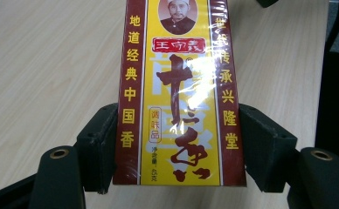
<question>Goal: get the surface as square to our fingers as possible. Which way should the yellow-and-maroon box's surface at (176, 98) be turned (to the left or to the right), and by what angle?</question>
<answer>Turn it 1° left.</answer>
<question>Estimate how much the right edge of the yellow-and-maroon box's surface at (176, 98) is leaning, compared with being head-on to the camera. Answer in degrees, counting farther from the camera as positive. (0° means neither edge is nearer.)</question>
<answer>6</answer>
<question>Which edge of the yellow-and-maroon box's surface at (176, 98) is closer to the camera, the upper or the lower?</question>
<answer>Lower.</answer>
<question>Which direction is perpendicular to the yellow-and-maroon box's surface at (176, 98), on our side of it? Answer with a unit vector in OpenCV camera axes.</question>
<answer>x=0.06, y=-0.27, z=-0.96</answer>
